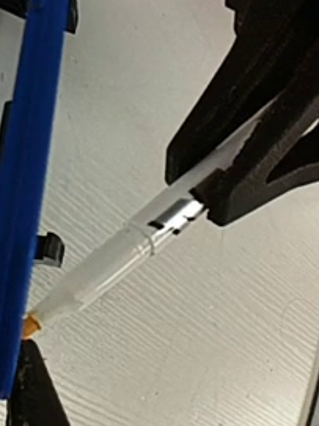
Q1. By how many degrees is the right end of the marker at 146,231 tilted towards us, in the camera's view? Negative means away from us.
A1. -28

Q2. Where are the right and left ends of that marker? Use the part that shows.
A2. 260,116 and 24,337

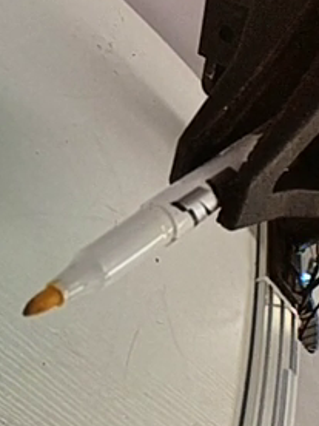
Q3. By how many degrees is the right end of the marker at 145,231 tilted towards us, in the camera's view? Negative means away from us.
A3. -43

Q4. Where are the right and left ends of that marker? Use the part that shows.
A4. 258,137 and 26,317

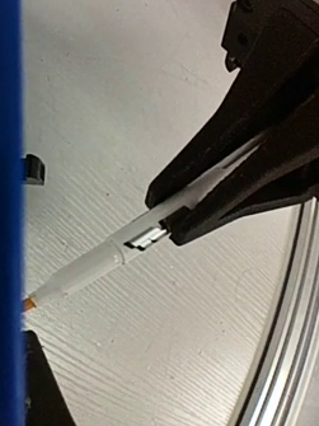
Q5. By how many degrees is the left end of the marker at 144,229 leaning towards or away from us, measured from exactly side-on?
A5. Towards by 16°.

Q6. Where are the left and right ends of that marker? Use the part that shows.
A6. 24,308 and 258,139

